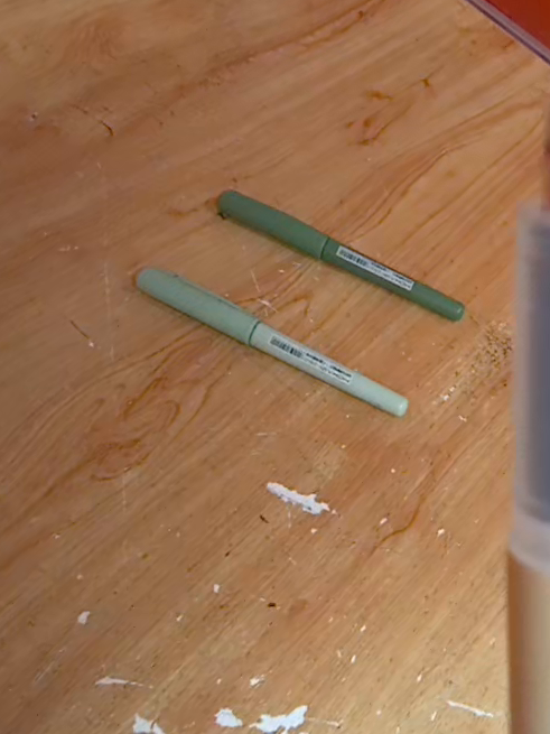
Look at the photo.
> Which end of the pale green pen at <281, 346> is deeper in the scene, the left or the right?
The left end
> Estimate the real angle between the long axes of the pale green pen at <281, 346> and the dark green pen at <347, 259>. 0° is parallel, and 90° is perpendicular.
3°
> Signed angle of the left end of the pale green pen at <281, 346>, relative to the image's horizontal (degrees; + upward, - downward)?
27
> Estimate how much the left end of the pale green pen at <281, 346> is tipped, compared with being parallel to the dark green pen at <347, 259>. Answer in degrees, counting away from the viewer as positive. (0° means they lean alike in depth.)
0
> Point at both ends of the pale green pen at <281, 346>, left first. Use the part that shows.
<139, 273> and <406, 411>
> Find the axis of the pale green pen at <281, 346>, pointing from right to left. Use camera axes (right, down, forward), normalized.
(-0.88, -0.43, 0.20)
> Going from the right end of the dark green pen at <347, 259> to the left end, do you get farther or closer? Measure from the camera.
Farther
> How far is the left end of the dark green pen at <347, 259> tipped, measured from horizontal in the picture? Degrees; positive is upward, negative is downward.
26
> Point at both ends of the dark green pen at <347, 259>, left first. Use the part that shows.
<218, 197> and <463, 314>
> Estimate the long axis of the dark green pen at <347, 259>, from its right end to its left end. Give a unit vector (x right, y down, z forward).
(-0.89, -0.39, 0.21)
